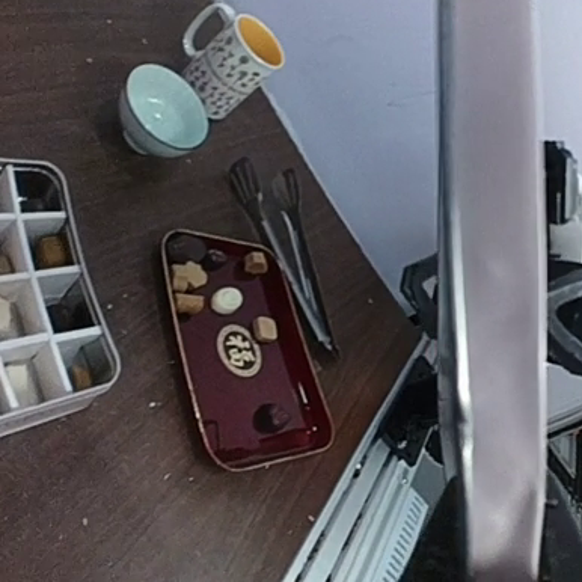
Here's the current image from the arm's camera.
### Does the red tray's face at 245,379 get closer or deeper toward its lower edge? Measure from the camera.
closer

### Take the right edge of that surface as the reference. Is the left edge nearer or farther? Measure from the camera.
nearer

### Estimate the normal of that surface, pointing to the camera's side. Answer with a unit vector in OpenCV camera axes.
(0.65, -0.43, -0.63)

